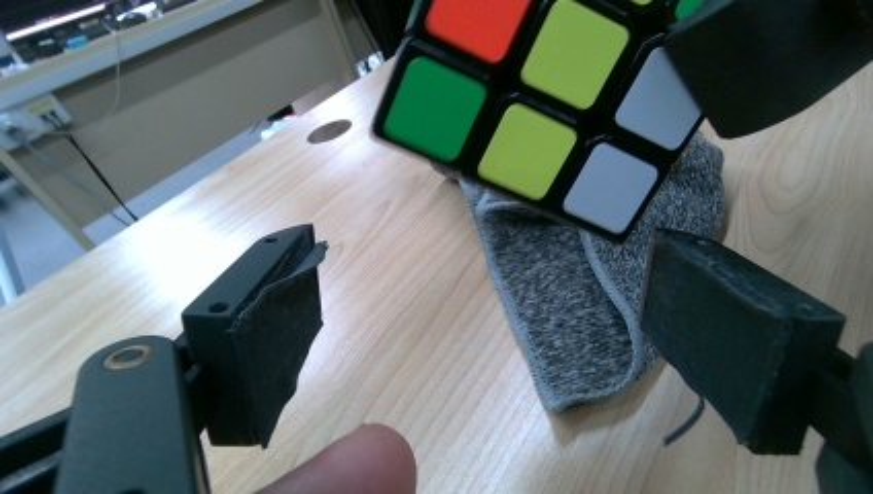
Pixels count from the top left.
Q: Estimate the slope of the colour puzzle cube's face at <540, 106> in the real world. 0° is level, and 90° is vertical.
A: 74°.
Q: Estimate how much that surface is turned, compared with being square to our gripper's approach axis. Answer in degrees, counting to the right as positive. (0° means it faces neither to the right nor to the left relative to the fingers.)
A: -8
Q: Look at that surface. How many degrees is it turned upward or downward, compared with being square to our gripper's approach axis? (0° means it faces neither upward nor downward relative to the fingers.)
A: Down by 7°.
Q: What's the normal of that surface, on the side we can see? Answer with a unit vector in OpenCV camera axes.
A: x=-0.13, y=0.41, z=-0.90
